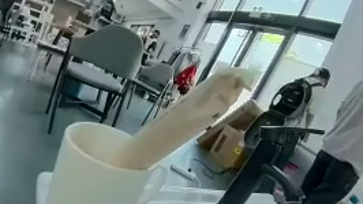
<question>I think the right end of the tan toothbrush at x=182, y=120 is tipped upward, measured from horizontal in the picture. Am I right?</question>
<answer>yes</answer>
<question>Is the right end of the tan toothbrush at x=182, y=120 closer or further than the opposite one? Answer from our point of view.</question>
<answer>closer</answer>
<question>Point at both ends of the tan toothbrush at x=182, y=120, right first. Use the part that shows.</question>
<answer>x=250, y=69 and x=118, y=171</answer>
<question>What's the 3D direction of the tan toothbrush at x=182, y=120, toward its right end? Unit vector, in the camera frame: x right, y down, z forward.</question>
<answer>(0.77, -0.61, -0.20)</answer>
